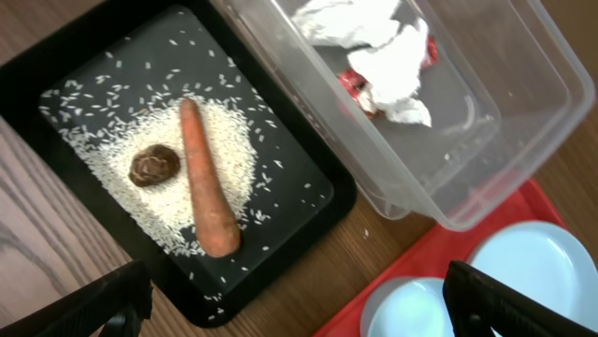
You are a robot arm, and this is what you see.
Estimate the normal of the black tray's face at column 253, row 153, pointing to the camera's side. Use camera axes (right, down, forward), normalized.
x=0.19, y=-0.05, z=-0.98
